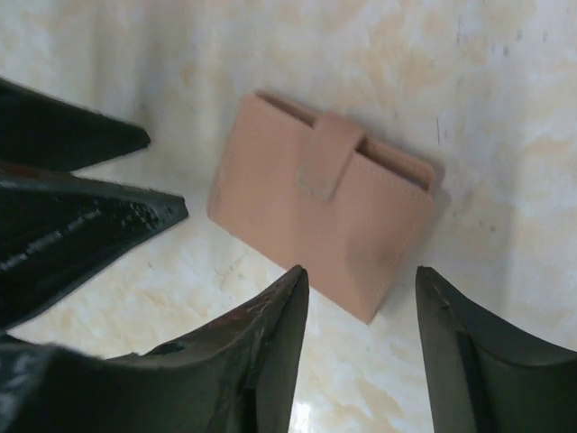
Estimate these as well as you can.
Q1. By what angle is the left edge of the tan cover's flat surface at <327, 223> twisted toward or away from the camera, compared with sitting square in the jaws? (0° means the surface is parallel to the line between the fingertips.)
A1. away from the camera by 25°

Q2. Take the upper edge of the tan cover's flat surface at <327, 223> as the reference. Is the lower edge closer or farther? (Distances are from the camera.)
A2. farther

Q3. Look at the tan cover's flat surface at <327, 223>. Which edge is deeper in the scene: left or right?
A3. the left edge

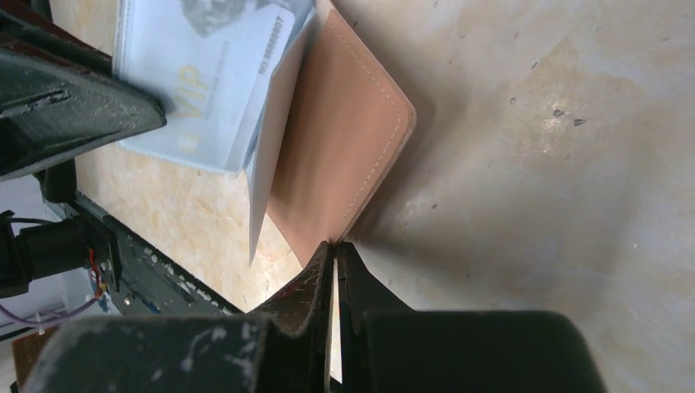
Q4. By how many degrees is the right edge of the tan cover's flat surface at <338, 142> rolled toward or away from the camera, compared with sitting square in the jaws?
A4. toward the camera by 48°

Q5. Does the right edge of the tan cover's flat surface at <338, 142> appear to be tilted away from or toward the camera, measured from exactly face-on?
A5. toward the camera

